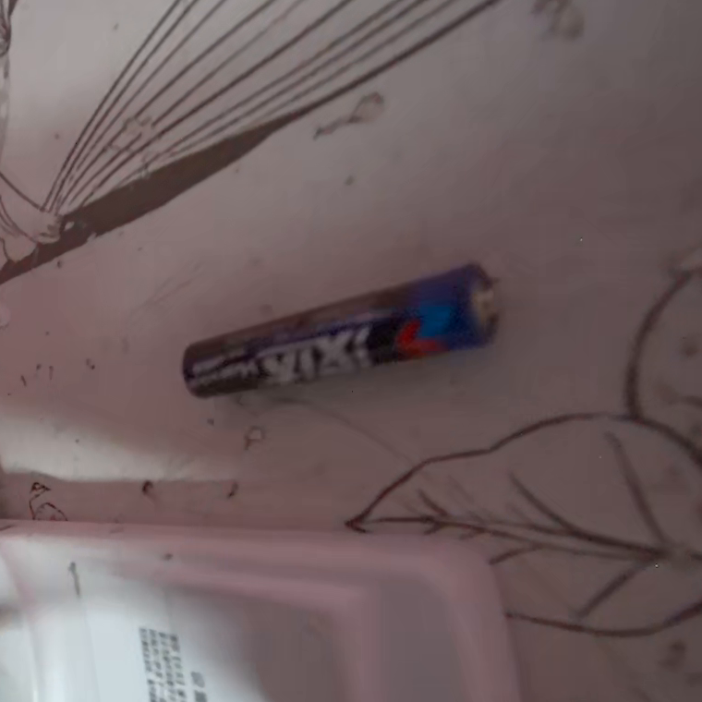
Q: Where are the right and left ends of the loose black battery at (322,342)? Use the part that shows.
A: (497,300) and (182,375)
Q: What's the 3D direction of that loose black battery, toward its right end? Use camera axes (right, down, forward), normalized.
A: x=0.88, y=-0.17, z=-0.45
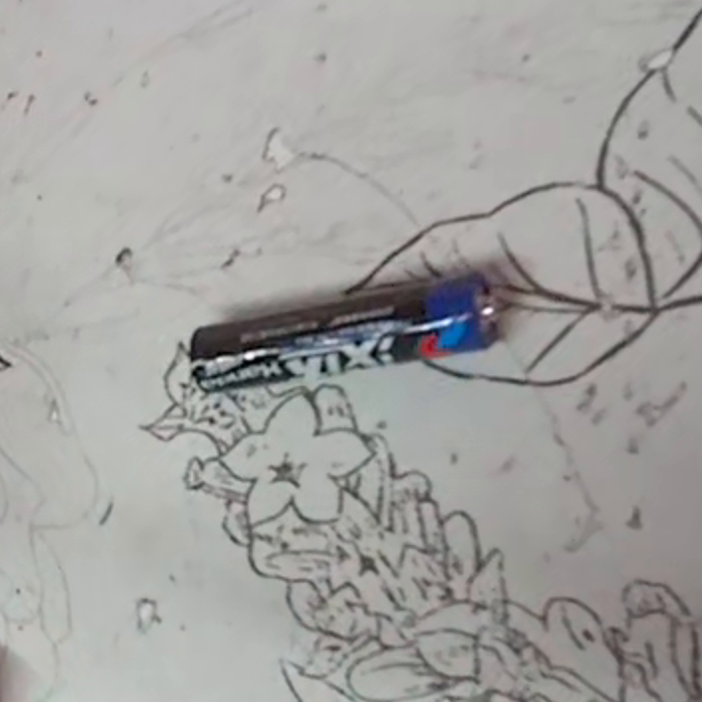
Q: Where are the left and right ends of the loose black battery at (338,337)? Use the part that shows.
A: (185,362) and (501,309)
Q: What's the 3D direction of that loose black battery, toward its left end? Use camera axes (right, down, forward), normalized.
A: x=-0.92, y=0.14, z=0.36
